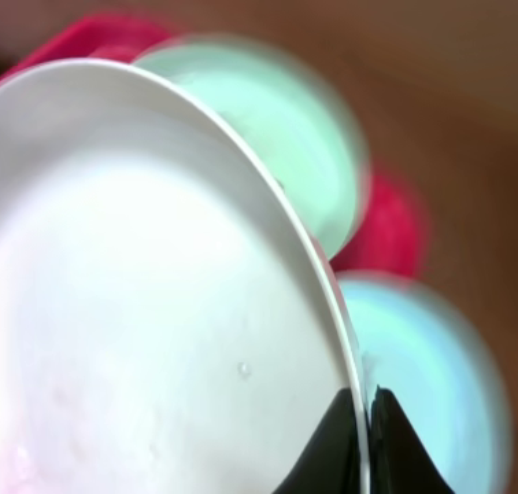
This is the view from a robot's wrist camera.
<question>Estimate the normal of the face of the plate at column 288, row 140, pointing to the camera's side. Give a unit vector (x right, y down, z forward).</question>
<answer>(0.31, -0.35, -0.88)</answer>
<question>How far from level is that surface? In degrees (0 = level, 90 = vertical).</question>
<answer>3°</answer>
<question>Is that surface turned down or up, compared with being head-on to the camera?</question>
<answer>up</answer>
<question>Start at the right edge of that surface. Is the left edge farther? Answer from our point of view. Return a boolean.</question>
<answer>false</answer>
